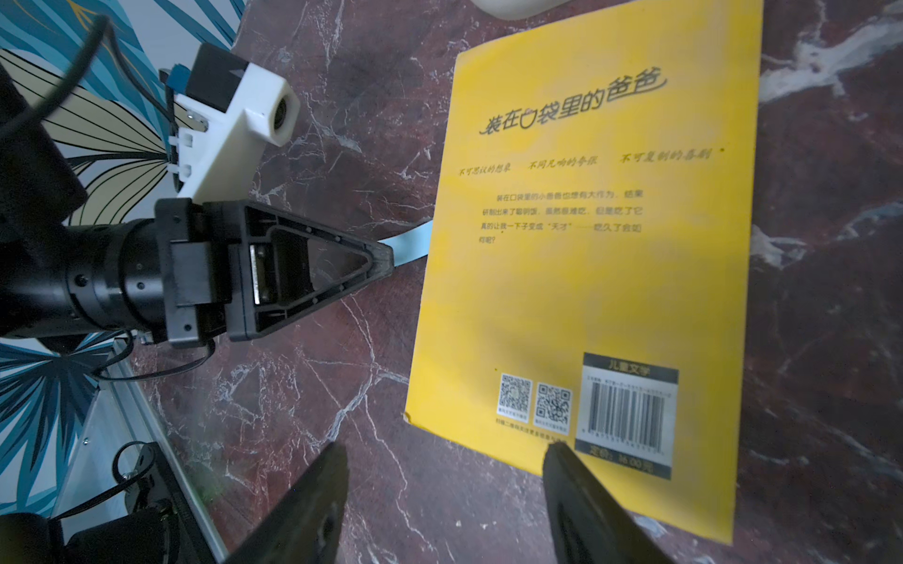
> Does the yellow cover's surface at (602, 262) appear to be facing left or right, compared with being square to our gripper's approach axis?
Left.
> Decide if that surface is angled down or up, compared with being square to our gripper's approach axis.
Up.
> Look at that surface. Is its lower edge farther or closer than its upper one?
Closer.
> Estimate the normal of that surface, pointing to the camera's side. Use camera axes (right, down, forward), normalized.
[-0.45, -0.14, -0.88]
